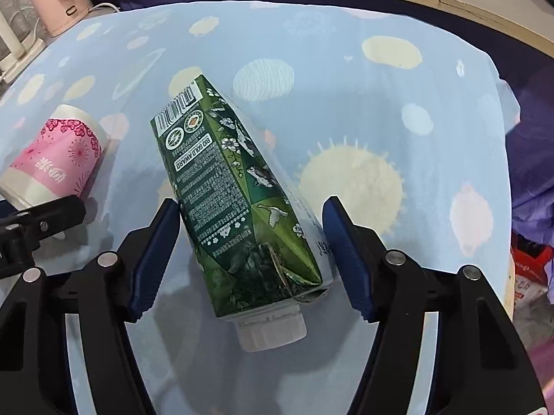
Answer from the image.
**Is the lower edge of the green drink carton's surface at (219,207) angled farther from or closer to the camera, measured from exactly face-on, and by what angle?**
12° closer.

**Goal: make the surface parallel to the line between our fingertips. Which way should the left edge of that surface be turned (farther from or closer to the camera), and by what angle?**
Turn it 30° closer to the camera.

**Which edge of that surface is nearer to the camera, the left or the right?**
Right.

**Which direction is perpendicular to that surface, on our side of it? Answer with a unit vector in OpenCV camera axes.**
x=-0.42, y=-0.15, z=-0.89

